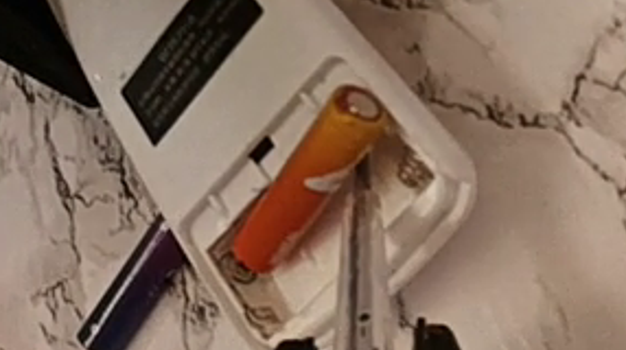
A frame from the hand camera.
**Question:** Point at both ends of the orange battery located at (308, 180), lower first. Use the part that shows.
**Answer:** (244, 266) and (370, 92)

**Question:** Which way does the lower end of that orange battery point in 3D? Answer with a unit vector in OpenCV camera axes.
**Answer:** x=-0.50, y=0.69, z=0.52

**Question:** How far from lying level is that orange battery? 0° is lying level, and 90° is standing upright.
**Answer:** 24 deg

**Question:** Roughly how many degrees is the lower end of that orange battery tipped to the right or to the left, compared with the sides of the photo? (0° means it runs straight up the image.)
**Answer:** 36 deg to the left

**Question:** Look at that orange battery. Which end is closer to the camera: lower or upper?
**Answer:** the upper end

